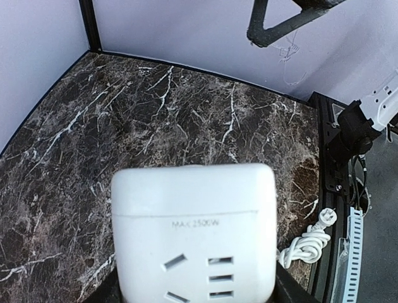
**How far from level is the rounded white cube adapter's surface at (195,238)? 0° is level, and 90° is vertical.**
24 degrees

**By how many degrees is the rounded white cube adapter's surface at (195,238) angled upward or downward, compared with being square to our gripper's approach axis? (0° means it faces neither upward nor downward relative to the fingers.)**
upward by 32 degrees

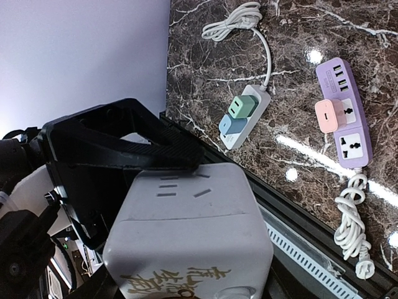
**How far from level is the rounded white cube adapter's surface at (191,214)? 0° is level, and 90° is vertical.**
85 degrees

